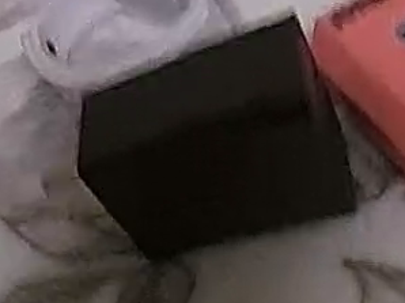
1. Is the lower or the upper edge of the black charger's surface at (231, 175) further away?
lower
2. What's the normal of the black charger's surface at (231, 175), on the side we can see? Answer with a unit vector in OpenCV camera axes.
[-0.01, 0.74, -0.68]
